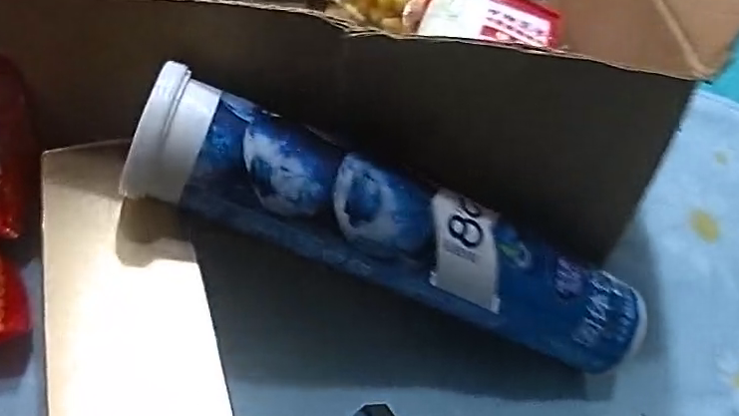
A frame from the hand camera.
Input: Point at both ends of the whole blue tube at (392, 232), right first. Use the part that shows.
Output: (636, 351) and (138, 125)
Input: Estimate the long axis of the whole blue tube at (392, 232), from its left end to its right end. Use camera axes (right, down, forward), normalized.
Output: x=0.88, y=0.38, z=0.30
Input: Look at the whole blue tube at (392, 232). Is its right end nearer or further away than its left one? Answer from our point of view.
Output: Further away
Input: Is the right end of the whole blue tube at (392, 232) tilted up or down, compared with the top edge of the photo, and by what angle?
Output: 24 deg down
